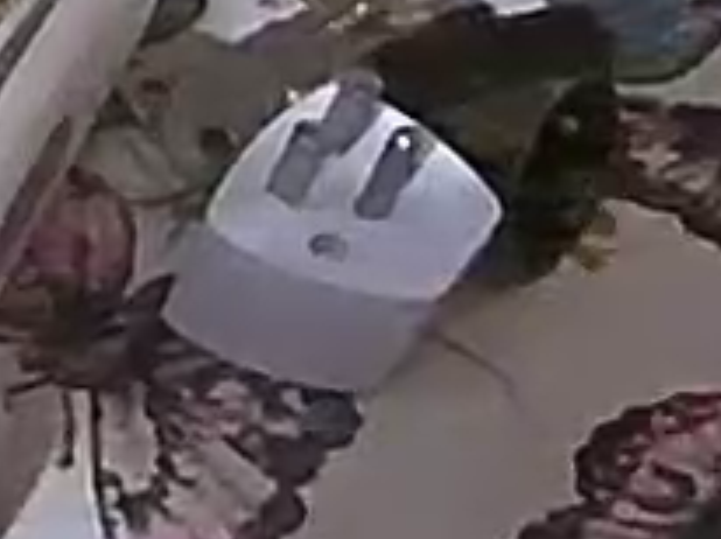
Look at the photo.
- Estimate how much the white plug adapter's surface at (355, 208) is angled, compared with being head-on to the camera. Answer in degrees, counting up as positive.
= 37
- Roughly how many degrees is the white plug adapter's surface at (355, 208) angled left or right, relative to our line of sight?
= Right by 18 degrees
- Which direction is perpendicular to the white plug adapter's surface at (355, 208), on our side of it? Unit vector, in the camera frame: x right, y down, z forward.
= (0.26, -0.56, -0.78)
